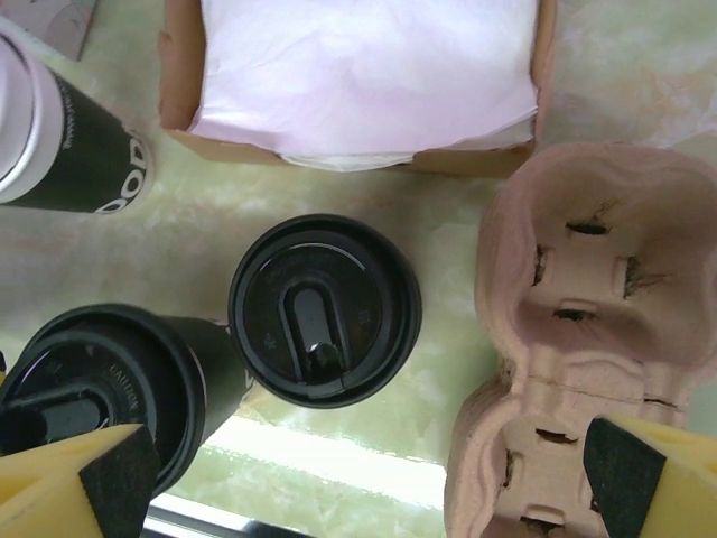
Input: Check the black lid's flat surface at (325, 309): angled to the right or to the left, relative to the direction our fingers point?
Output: Left.
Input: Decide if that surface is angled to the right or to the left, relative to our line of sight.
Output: Left.
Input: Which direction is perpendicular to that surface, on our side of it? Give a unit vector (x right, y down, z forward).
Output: (-0.18, -0.09, -0.98)
